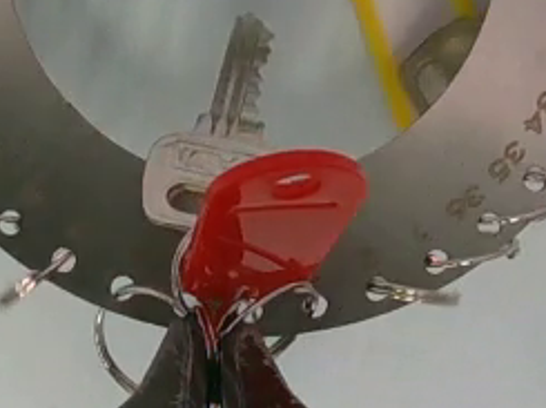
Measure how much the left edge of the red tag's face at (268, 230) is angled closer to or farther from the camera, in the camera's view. closer by 8°
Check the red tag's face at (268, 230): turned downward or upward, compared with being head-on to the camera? down
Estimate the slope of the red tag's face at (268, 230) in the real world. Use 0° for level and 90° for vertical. 27°
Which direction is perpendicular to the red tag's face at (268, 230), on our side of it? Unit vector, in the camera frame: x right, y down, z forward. (0.10, 0.68, -0.73)
